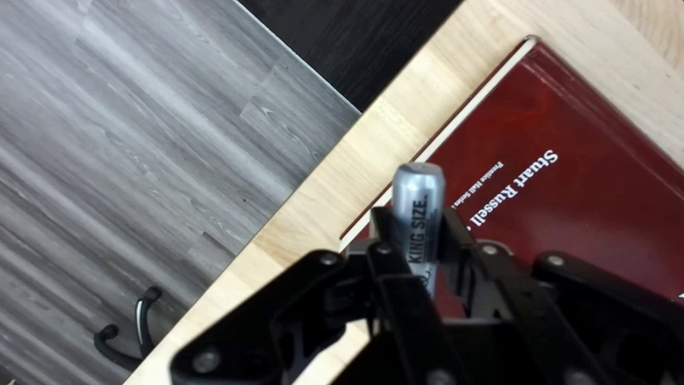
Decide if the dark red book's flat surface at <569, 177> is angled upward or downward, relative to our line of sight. Down.
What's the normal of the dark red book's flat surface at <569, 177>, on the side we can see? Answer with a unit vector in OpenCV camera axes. [-0.22, 0.41, -0.89]
